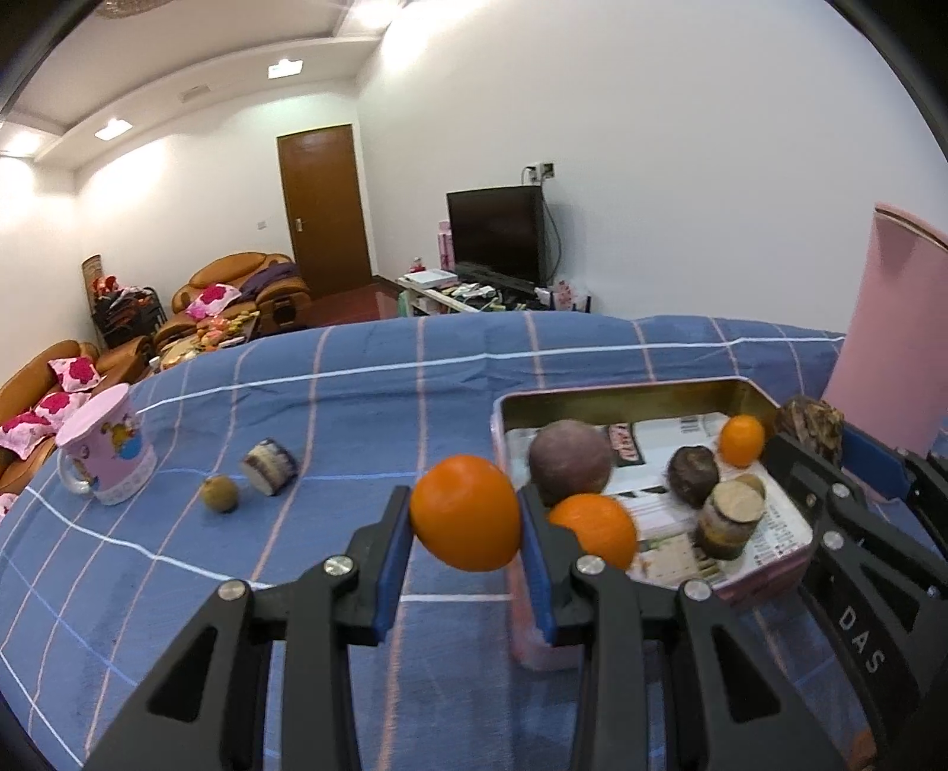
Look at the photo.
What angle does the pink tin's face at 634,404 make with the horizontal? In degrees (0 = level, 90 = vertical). 85 degrees
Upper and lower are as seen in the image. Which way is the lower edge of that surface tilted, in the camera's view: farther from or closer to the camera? farther
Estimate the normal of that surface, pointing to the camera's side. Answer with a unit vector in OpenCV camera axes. (0.05, 0.58, -0.81)
